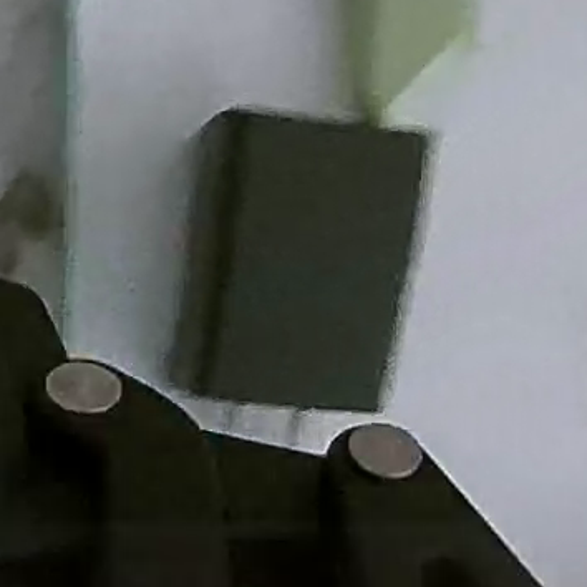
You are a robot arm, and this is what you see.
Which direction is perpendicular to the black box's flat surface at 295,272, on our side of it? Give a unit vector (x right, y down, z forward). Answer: [0.28, 0.04, -0.96]
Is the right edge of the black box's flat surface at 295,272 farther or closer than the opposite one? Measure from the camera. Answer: Farther
